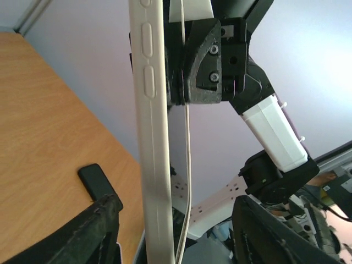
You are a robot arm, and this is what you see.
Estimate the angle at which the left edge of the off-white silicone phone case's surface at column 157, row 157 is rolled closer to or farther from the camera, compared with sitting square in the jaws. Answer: 5° farther from the camera
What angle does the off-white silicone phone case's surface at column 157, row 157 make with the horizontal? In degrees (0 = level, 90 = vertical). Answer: 82°
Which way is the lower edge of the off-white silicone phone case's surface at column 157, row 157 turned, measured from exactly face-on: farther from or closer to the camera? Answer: Farther from the camera
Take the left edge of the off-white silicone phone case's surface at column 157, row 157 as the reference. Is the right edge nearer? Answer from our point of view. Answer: Yep
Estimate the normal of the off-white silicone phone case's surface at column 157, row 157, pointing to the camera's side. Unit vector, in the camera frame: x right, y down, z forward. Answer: x=-0.09, y=0.21, z=-0.97
